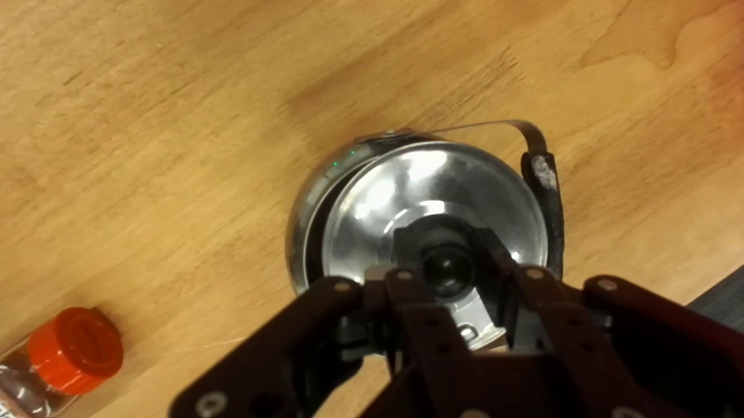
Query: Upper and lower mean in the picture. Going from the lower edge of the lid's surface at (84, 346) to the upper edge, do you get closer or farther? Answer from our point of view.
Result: Farther
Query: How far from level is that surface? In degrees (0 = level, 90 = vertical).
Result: 84°
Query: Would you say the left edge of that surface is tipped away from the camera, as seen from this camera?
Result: Nope
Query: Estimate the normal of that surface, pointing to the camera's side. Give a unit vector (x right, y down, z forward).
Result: x=0.82, y=-0.57, z=-0.07
